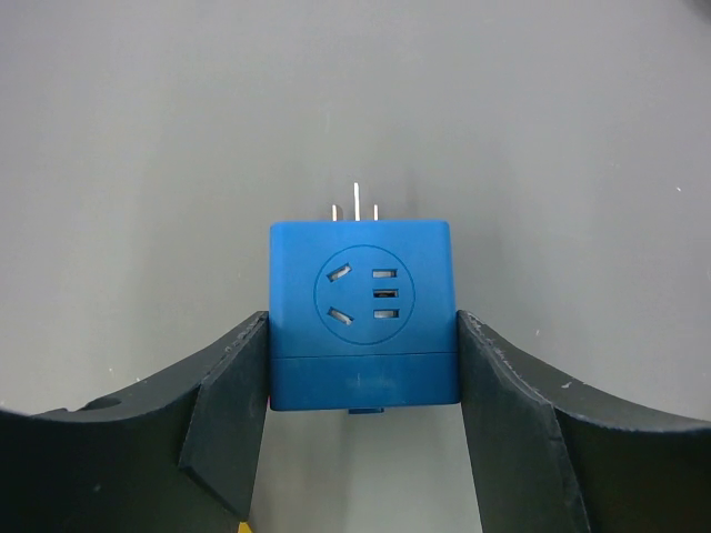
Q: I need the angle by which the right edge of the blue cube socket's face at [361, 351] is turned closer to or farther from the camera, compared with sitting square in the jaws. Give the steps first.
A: Normal (right, down, forward): (0.03, -0.18, -0.98)
Line between the fingertips: (1.00, 0.00, -0.03)
Result: 4° farther from the camera.
